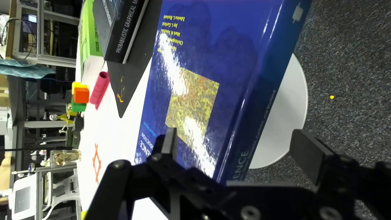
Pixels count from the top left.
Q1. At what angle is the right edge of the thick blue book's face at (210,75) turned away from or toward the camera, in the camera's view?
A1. toward by 48°

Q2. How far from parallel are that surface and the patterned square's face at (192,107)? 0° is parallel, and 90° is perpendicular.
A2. 1°

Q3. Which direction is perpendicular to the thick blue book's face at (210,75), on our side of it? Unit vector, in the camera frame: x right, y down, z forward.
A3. (-0.78, -0.02, -0.63)

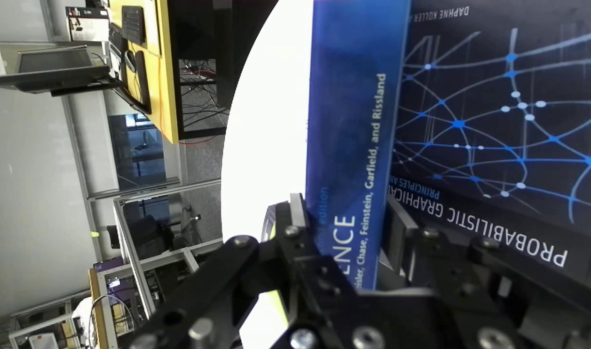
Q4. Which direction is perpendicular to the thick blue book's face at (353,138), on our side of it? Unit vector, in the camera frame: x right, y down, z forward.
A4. (-0.01, 0.28, -0.96)

